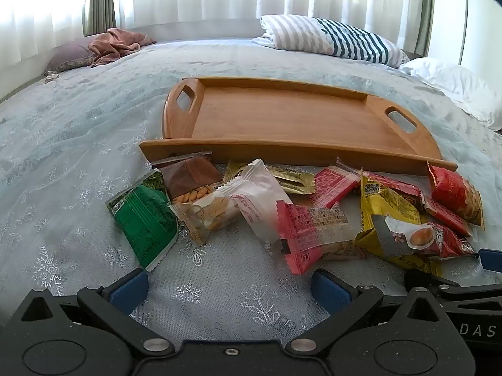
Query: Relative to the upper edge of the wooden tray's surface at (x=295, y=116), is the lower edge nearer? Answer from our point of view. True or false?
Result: true
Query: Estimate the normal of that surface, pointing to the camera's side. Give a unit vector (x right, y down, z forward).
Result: x=0.07, y=-0.77, z=-0.64
